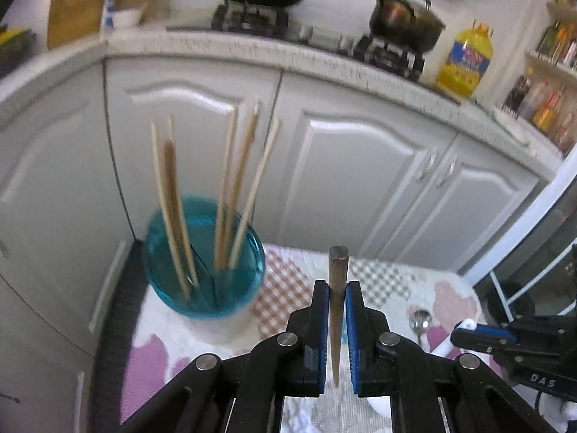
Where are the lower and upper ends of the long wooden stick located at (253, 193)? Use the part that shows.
(231, 269) and (279, 119)
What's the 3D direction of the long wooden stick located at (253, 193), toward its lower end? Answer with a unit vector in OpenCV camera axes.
[-0.33, 0.87, 0.37]
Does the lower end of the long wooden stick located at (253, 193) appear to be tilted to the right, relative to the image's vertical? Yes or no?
no
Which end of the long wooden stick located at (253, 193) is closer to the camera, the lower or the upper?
upper
